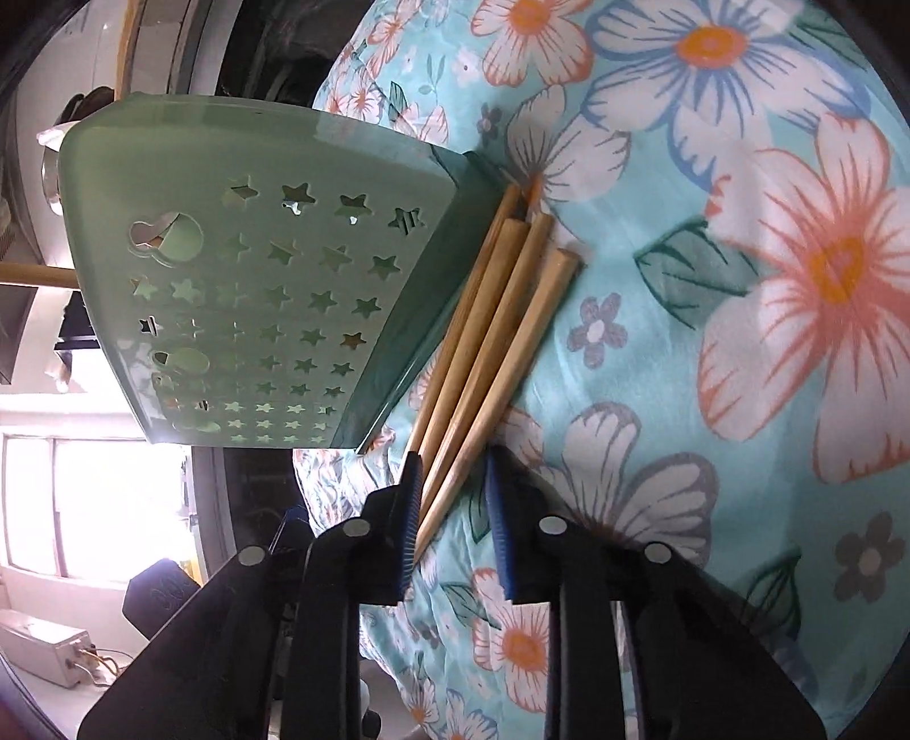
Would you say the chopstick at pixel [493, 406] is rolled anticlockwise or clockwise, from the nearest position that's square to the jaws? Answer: clockwise
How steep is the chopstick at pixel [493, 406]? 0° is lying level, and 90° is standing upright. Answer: 1 deg
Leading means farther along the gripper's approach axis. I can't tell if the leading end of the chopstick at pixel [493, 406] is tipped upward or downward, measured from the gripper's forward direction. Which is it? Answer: downward
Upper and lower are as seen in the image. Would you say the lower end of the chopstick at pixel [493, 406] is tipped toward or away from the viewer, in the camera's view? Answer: away from the viewer
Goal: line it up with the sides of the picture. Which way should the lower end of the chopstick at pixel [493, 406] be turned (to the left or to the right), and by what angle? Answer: turn it to the right by 27 deg
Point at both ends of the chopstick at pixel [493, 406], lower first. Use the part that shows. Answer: [410, 558] and [568, 250]
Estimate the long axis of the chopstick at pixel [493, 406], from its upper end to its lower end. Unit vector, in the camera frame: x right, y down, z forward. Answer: [-0.33, 0.81, 0.48]
